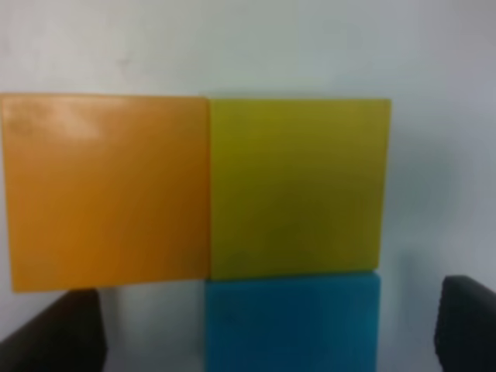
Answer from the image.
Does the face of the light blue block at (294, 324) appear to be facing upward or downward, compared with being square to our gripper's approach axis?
upward
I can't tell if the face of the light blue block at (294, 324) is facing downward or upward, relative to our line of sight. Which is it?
downward
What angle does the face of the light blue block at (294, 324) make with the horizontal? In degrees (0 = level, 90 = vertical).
2 deg
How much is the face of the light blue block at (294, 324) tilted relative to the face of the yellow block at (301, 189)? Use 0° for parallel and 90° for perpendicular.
1 deg
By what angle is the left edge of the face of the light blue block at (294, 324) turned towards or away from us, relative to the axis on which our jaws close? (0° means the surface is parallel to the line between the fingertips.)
towards us by 9 deg
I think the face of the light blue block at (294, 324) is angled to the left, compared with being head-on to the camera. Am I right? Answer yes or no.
no
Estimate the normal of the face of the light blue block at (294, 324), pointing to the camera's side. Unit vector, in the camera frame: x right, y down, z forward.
(0.18, 0.16, -0.97)
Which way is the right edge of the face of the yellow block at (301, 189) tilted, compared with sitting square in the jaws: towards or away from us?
away from us
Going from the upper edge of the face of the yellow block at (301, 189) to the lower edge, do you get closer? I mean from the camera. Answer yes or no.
no
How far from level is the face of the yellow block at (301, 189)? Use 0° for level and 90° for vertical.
1 deg
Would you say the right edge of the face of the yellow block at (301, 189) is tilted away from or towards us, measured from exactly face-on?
away from us
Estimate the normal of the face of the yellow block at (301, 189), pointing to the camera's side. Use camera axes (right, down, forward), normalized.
(0.18, 0.15, -0.97)
